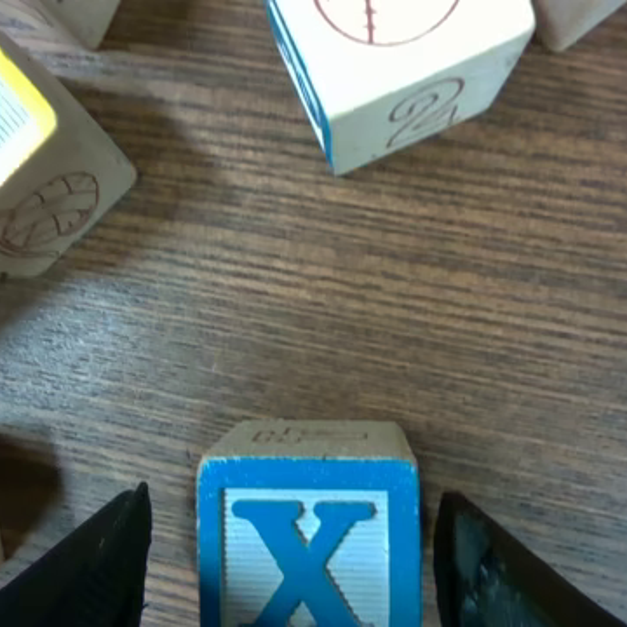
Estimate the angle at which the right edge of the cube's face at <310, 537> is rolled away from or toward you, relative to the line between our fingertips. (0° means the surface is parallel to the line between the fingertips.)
7 degrees toward
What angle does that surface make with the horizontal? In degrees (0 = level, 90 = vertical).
3 degrees
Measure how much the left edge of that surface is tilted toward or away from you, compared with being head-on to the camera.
6 degrees away
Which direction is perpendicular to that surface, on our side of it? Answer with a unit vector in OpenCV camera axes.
x=-0.10, y=-0.06, z=-0.99
